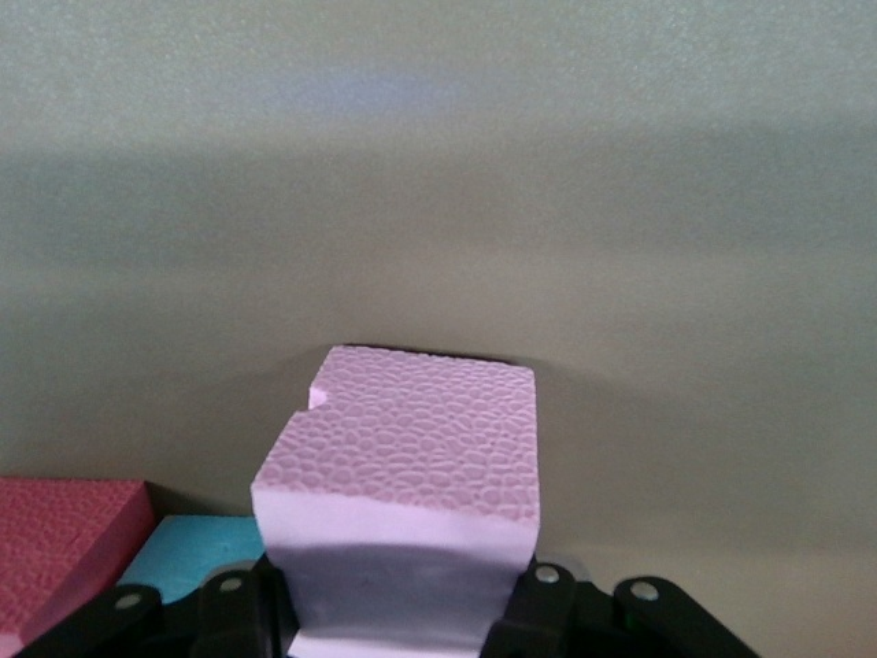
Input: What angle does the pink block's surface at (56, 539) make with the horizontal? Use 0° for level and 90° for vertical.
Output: 89 deg
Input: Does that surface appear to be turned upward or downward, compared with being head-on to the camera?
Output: up
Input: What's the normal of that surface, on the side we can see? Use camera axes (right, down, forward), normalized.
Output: [0.00, -0.92, -0.40]
